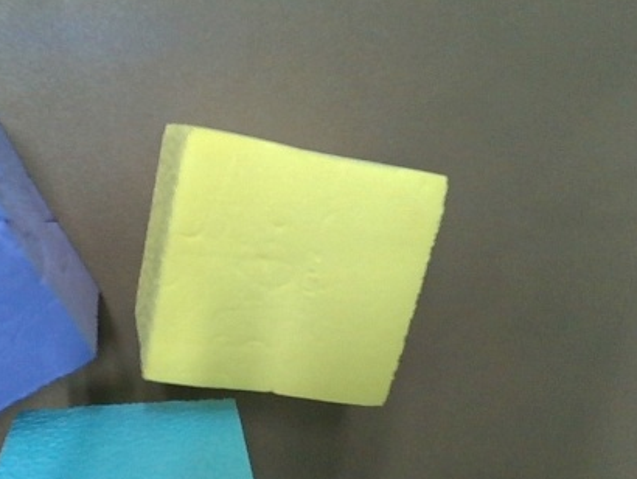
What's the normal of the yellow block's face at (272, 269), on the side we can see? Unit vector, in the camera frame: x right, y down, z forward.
x=0.32, y=0.21, z=-0.93
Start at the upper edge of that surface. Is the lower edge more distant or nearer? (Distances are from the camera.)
more distant
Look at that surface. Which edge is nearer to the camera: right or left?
left
